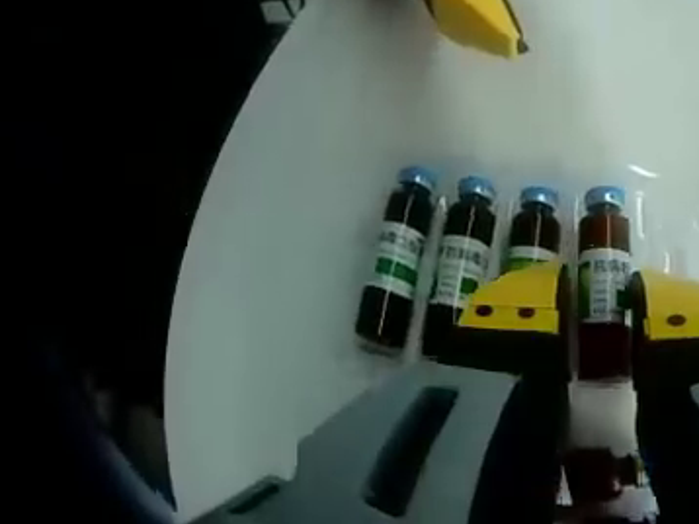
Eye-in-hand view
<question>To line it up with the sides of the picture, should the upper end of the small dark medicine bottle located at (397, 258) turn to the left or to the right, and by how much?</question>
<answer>Turn it 14 deg to the left.</answer>
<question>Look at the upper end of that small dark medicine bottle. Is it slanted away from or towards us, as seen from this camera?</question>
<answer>Away from us.</answer>
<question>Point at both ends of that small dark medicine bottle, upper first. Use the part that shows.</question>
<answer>(422, 168) and (378, 349)</answer>
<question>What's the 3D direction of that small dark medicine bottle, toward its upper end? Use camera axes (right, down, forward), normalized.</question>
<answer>x=0.32, y=-0.91, z=0.25</answer>
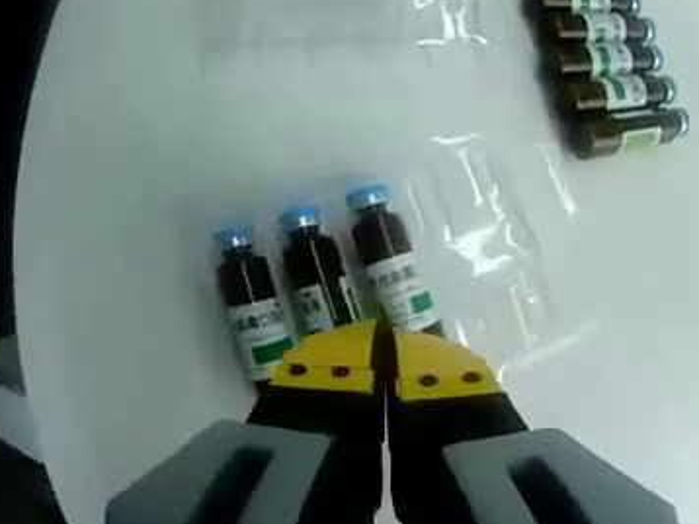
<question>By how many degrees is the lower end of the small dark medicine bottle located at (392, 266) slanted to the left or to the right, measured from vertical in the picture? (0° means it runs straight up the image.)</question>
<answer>22 deg to the right.</answer>
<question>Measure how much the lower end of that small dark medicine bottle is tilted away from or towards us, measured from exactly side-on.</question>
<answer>2 deg towards us.</answer>
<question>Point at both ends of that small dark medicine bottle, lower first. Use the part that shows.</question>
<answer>(424, 343) and (361, 187)</answer>
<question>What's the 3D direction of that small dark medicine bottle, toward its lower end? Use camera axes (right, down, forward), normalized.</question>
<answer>x=0.35, y=0.94, z=-0.07</answer>
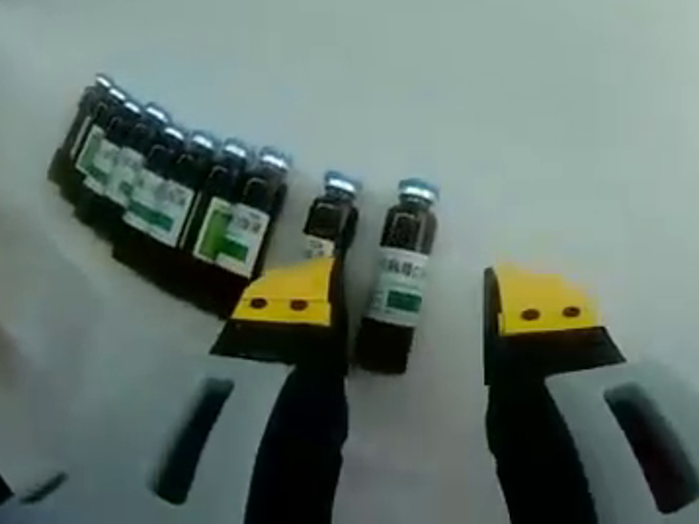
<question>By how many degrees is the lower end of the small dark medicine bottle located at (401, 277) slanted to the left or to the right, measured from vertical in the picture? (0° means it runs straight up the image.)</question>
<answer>12 deg to the left.</answer>
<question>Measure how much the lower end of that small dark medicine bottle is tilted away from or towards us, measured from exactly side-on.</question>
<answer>3 deg towards us.</answer>
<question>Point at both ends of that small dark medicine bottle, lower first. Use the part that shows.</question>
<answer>(380, 372) and (421, 180)</answer>
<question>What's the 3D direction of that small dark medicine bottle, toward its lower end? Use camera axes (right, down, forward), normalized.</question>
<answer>x=-0.24, y=0.97, z=-0.06</answer>
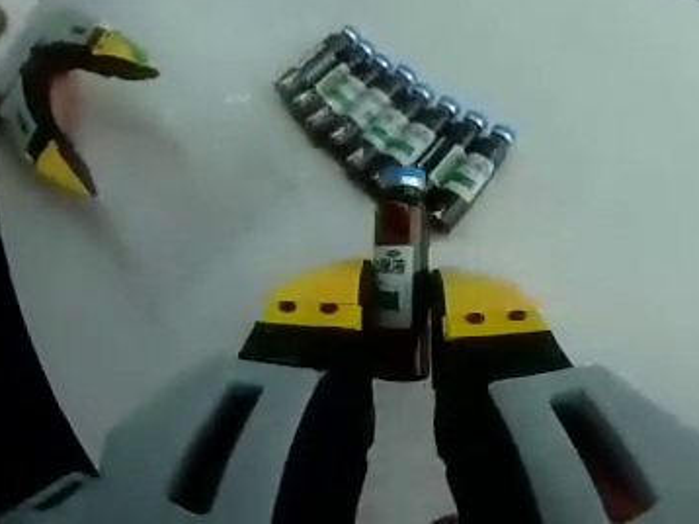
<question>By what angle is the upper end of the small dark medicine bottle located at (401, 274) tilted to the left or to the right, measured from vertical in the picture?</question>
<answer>0 deg.</answer>
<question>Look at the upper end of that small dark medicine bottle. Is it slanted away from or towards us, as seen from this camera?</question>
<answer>Away from us.</answer>
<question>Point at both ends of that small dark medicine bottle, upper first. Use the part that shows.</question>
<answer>(402, 167) and (401, 380)</answer>
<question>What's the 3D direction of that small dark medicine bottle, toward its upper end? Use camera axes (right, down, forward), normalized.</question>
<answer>x=0.06, y=-0.97, z=0.23</answer>
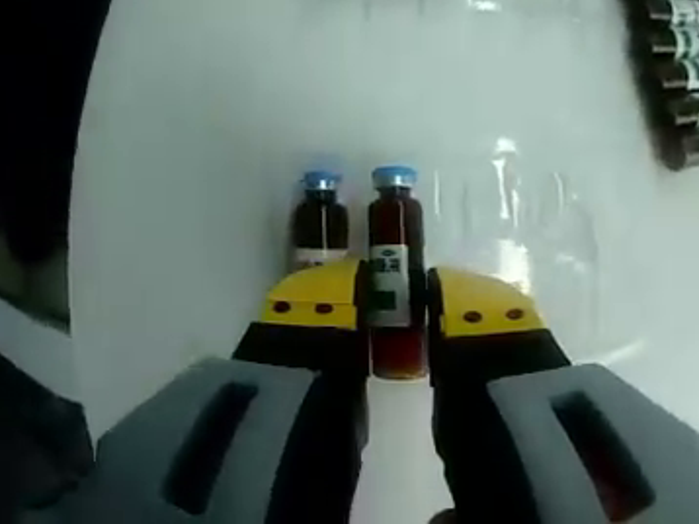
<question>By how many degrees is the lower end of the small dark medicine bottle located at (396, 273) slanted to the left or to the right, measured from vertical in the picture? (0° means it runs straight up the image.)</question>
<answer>2 deg to the right.</answer>
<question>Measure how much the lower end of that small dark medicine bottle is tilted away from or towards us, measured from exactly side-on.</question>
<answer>1 deg towards us.</answer>
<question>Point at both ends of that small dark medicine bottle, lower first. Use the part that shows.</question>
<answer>(400, 378) and (393, 167)</answer>
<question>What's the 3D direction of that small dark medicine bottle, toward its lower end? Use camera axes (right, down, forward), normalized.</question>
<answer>x=-0.01, y=1.00, z=-0.05</answer>
